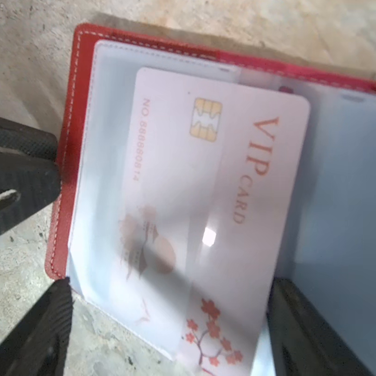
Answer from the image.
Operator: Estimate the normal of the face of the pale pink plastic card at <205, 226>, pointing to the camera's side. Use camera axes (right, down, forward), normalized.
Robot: x=-0.43, y=0.25, z=-0.87
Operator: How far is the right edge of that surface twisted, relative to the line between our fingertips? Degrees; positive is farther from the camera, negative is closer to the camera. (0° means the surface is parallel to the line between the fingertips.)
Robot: -29
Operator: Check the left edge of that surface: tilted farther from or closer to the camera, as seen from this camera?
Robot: Farther.
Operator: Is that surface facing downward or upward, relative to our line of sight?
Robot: Down.
